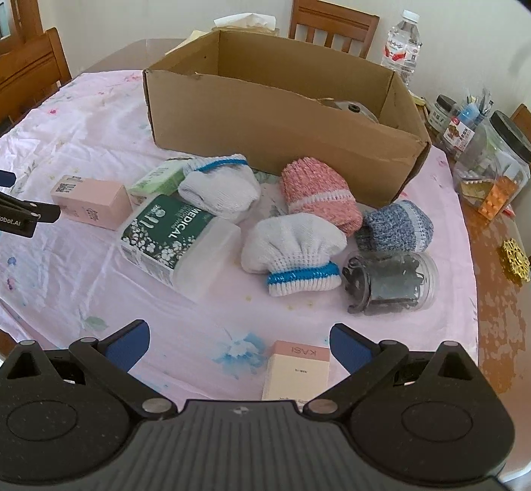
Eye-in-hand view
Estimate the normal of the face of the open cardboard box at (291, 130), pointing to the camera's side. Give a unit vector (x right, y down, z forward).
[-0.27, 0.81, -0.53]
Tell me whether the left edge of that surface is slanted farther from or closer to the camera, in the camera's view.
farther
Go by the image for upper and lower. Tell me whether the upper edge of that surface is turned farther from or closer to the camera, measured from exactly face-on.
closer
